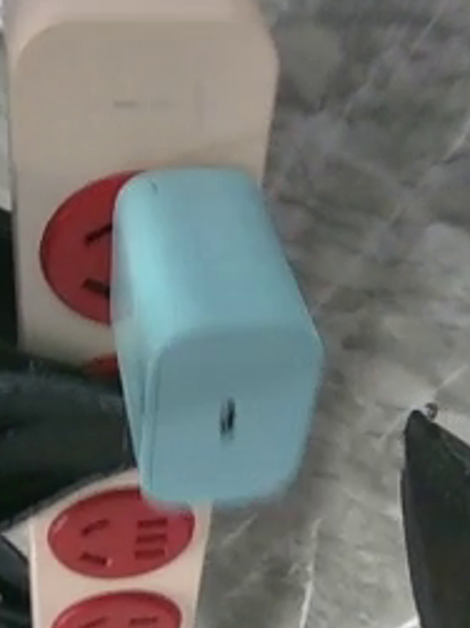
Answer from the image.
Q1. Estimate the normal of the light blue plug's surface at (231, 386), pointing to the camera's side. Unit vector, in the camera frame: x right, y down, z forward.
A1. (0.18, 0.64, -0.75)

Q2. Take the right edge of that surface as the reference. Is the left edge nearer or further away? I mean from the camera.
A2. Nearer

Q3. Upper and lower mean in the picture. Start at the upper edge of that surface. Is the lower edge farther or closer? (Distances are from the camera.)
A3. Farther

